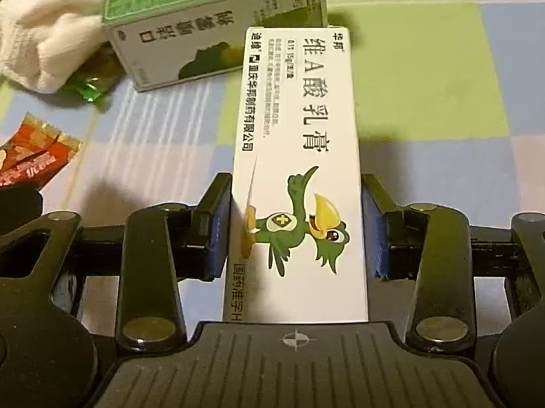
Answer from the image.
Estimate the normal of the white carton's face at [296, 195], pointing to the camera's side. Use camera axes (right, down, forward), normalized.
x=-0.06, y=-0.43, z=-0.90

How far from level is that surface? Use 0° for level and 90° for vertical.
6°

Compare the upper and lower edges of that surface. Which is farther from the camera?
the upper edge

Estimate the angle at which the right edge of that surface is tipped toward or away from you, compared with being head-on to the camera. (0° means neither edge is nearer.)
toward me by 1°

